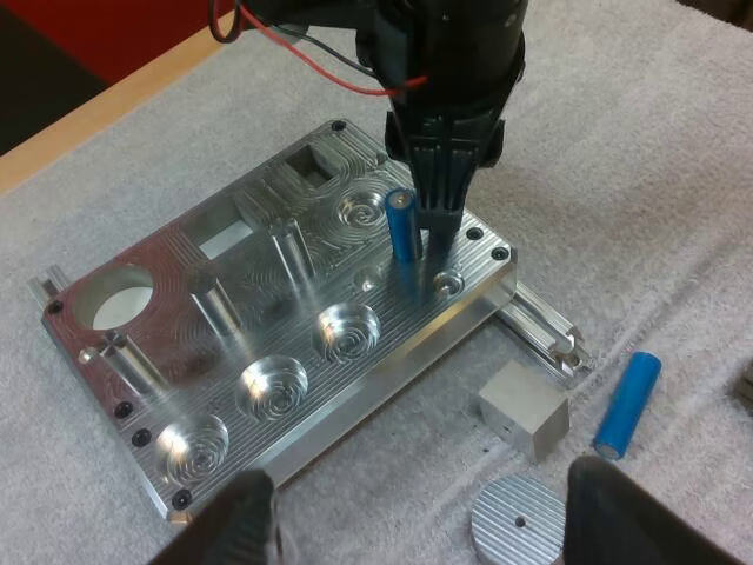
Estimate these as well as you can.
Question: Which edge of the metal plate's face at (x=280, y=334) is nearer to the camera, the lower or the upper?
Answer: Lower.

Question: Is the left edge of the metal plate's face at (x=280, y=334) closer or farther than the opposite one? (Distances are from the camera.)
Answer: Farther.

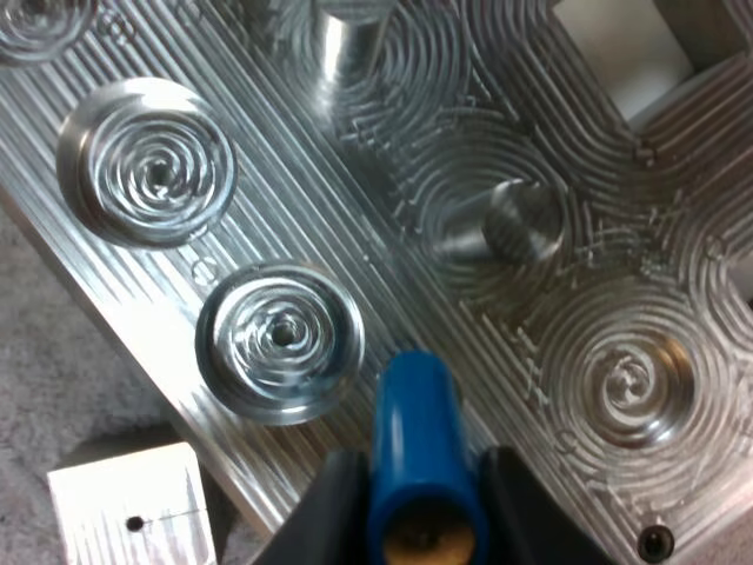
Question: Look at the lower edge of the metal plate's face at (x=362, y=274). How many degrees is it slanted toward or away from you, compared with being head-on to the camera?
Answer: 1 deg away.

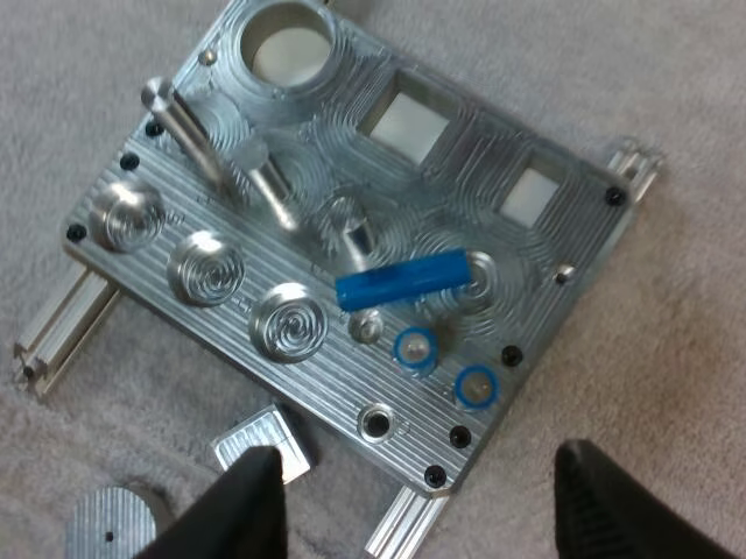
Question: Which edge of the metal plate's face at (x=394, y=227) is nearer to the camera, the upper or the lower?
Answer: Lower.

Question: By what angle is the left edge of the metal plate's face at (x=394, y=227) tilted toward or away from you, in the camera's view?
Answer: 4 deg away.

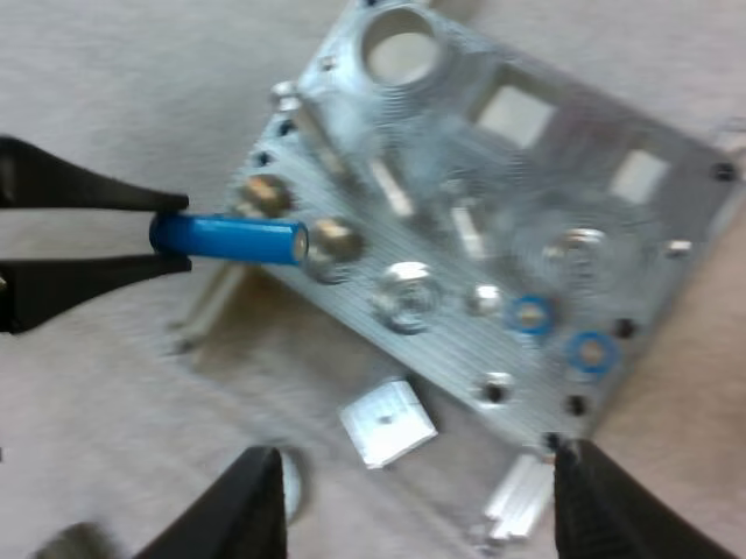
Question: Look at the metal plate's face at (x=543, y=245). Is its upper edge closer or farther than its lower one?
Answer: Farther.

